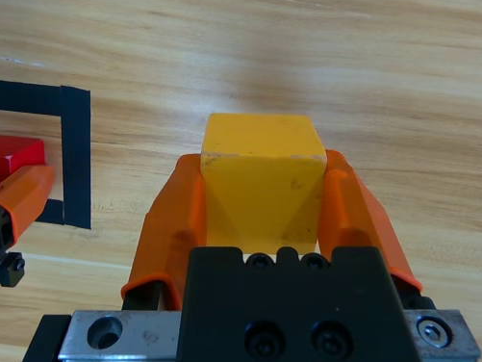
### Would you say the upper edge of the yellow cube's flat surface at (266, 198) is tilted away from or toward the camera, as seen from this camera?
toward

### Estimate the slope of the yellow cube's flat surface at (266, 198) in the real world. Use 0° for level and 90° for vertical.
9°

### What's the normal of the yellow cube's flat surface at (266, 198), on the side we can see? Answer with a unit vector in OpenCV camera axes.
[-0.03, 0.53, -0.85]

